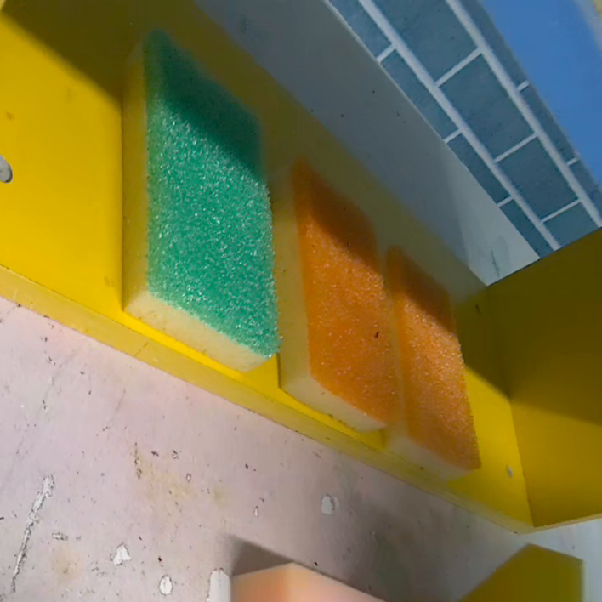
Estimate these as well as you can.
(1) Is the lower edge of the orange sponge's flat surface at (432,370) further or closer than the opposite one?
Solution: closer
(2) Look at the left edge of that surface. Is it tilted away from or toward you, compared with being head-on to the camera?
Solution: toward me
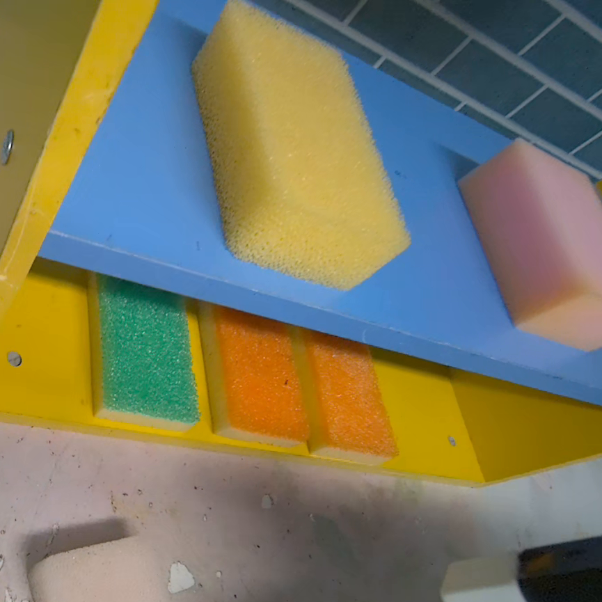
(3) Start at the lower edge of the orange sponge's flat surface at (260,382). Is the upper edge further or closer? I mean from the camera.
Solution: further
